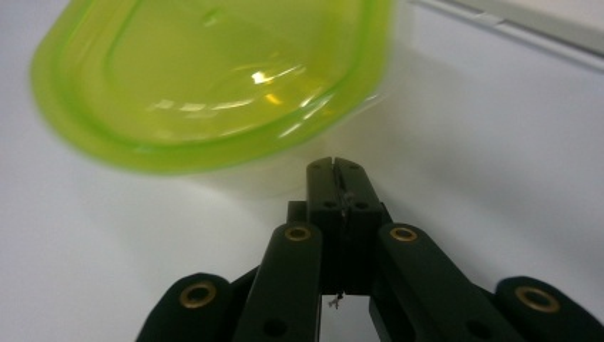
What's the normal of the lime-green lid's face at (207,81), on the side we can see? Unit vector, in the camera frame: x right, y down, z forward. [-0.15, -0.40, -0.90]
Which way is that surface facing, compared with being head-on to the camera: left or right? Left.
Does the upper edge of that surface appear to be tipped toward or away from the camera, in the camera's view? Away from the camera.
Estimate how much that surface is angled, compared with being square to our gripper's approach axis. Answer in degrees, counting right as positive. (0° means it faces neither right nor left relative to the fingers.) -12
